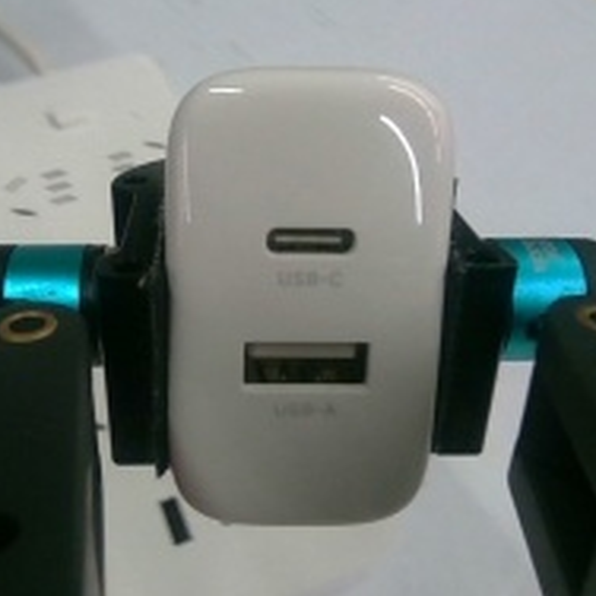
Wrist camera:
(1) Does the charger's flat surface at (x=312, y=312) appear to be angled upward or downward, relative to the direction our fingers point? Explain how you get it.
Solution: Normal (right, down, forward): x=0.09, y=0.21, z=-0.97
Fingers: x=-0.11, y=-0.37, z=0.92
Result: up
